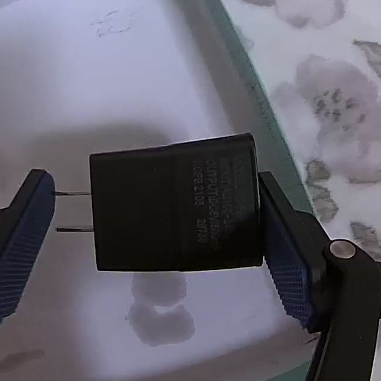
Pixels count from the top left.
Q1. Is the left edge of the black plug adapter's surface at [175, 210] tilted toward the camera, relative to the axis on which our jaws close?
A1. no

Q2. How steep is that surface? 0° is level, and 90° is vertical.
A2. 8°

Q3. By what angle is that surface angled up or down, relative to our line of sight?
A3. 7° down

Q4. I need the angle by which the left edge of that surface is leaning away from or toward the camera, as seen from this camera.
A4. 5° away

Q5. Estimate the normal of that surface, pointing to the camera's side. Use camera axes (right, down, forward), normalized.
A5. [-0.05, 0.06, -1.00]

